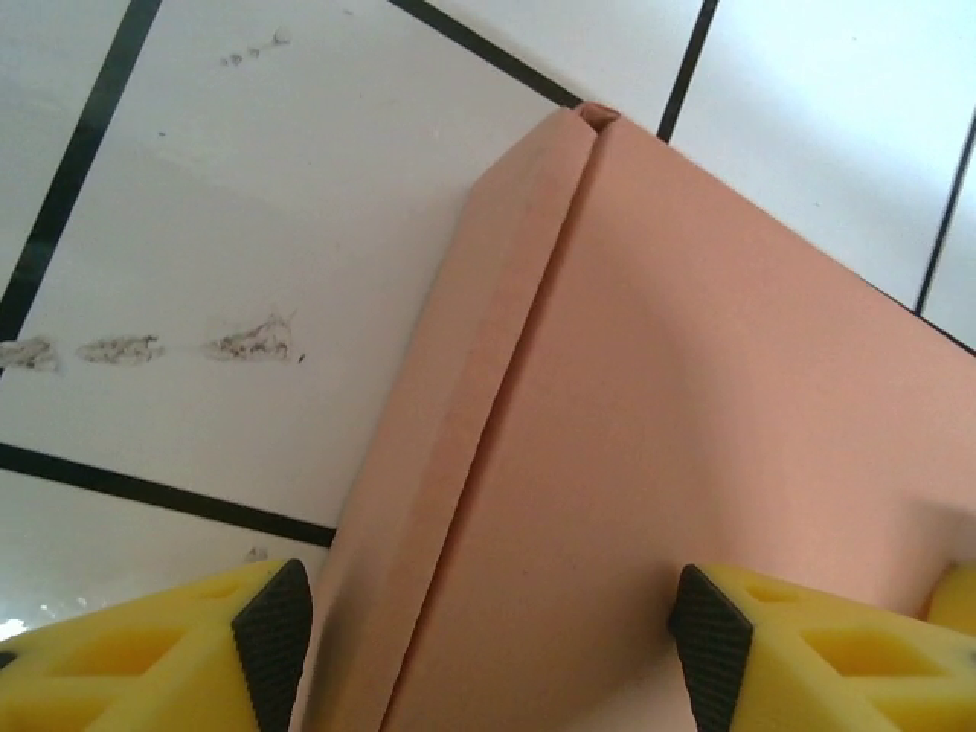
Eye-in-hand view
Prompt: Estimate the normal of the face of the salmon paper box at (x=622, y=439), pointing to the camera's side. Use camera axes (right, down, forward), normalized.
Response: (0.38, 0.05, -0.92)

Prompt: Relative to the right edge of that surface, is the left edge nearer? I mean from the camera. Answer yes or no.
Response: yes

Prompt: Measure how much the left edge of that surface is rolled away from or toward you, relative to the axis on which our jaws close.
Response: toward me by 22°

